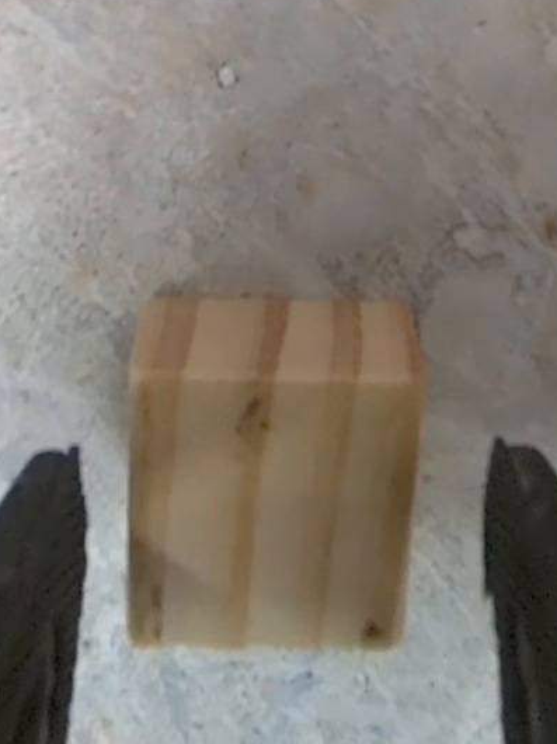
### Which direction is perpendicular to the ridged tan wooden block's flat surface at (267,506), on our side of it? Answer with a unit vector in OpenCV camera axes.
(0.03, 0.52, -0.85)

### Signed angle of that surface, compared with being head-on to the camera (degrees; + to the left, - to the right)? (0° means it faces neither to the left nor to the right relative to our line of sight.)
-1

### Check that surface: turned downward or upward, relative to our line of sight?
Downward.

